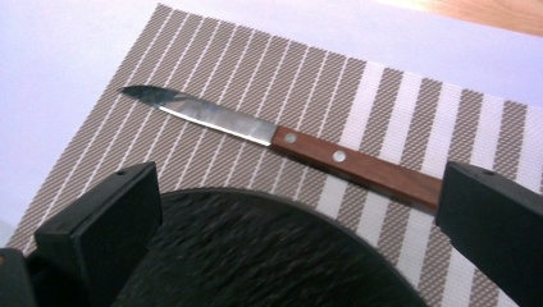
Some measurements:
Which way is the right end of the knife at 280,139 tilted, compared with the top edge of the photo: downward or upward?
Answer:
Down.
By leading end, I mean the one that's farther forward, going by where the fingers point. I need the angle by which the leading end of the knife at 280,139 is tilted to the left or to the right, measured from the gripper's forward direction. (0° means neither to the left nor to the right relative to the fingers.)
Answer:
67° left.
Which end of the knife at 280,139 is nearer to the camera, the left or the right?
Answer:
Right.
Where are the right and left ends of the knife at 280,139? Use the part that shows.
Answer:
440,197 and 122,82
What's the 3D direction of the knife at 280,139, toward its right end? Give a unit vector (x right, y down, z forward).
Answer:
[0.90, 0.34, -0.28]
